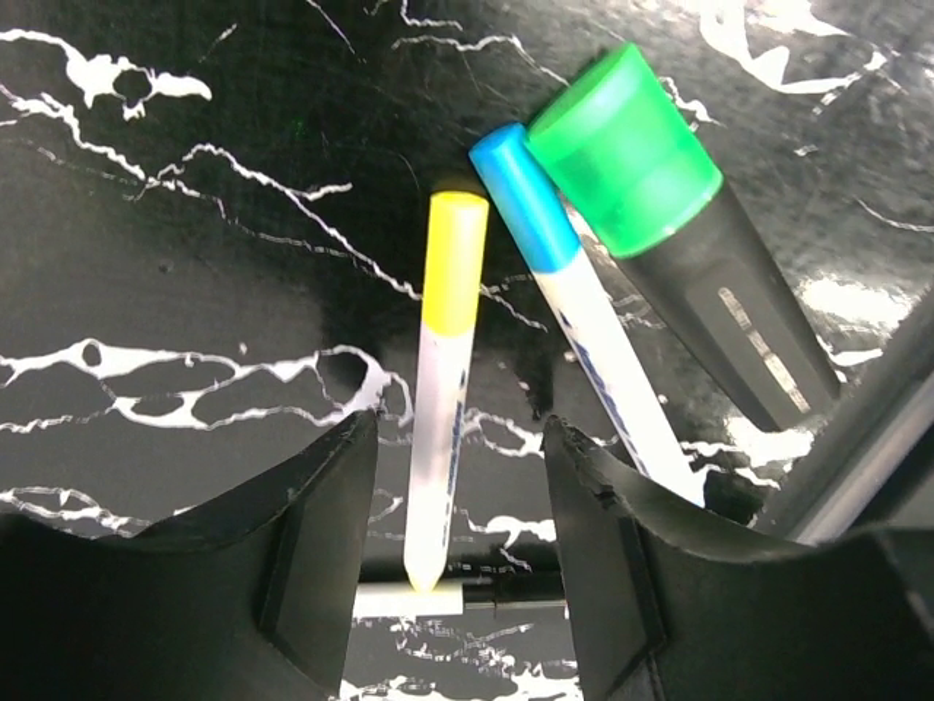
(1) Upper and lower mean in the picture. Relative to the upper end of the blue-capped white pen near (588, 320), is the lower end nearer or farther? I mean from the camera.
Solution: Farther.
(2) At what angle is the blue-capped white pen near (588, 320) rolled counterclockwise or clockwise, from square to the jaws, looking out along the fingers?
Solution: Counterclockwise by 31 deg.
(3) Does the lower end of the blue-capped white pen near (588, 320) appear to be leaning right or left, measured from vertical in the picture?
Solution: Right.
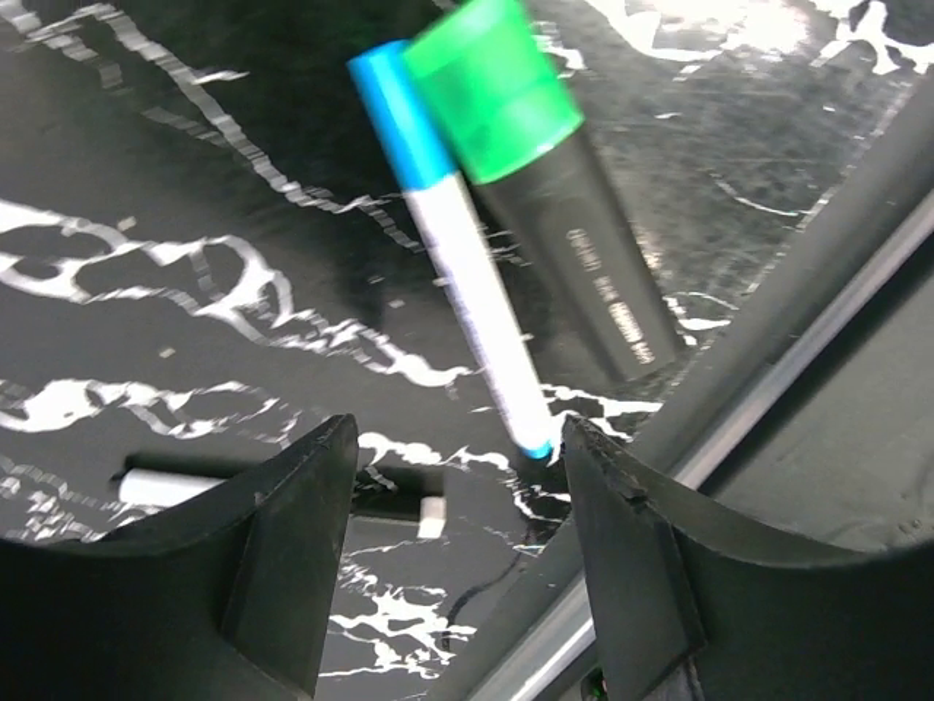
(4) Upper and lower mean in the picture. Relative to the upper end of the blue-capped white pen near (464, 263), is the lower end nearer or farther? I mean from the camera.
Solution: Farther.
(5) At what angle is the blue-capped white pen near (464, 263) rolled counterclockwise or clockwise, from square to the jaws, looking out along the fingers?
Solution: Counterclockwise by 21 deg.
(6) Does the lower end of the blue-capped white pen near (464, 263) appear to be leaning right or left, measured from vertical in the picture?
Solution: Right.
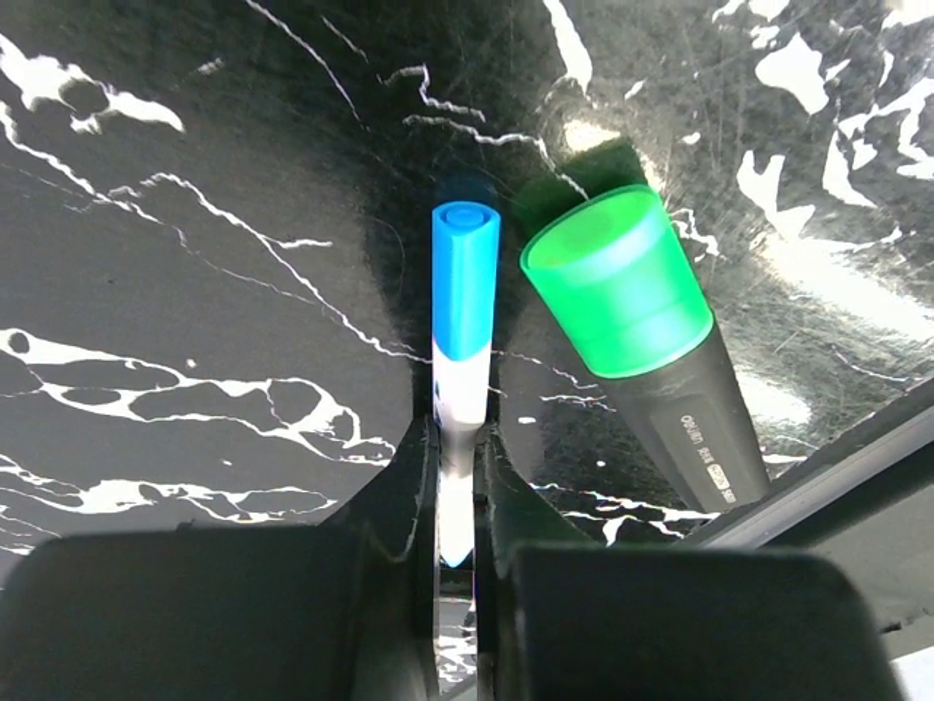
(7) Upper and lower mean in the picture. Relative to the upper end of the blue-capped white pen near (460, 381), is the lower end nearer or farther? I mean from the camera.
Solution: Farther.
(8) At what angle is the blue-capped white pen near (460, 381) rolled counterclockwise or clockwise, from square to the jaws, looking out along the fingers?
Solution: Clockwise by 1 deg.
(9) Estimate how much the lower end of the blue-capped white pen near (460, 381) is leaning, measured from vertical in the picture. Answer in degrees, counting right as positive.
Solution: -2
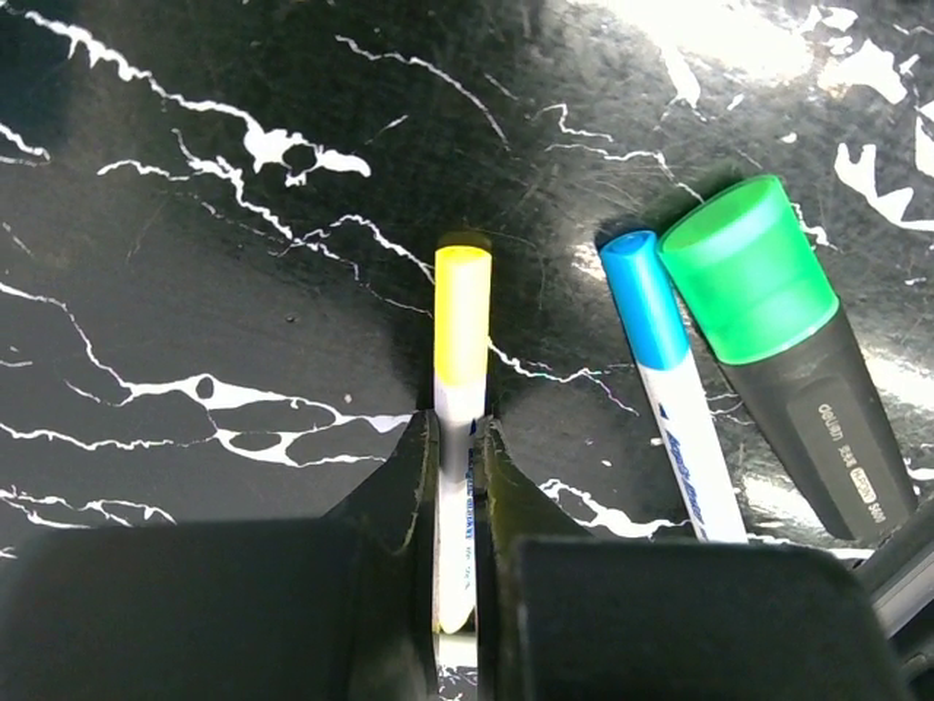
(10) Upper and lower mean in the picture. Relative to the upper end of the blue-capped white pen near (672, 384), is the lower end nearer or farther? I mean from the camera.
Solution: Farther.
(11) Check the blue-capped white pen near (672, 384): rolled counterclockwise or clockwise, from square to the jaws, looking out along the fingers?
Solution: Counterclockwise.
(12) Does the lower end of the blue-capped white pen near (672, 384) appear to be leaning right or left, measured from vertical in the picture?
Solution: Right.
